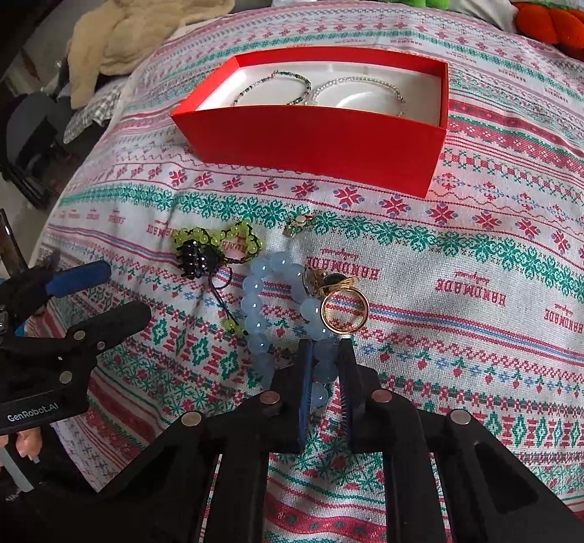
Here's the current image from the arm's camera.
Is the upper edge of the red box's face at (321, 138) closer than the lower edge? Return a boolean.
true

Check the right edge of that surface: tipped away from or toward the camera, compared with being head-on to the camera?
toward

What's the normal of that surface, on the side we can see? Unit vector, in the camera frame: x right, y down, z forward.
x=-0.35, y=0.90, z=-0.24

